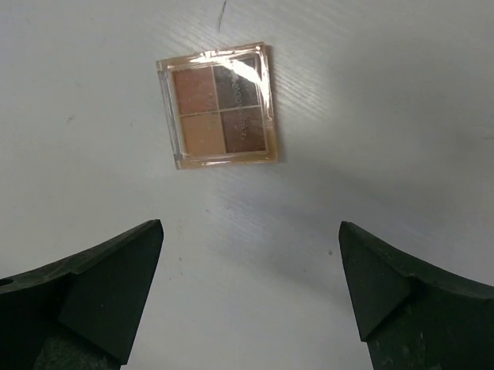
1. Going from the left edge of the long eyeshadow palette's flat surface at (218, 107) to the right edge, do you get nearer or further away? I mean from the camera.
nearer
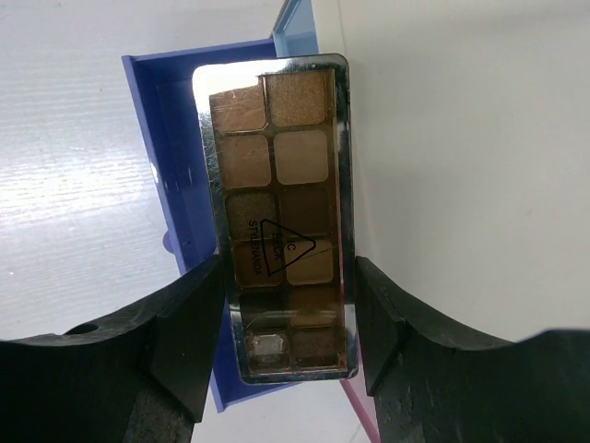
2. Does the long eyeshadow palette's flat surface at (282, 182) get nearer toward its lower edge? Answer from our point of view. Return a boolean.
false
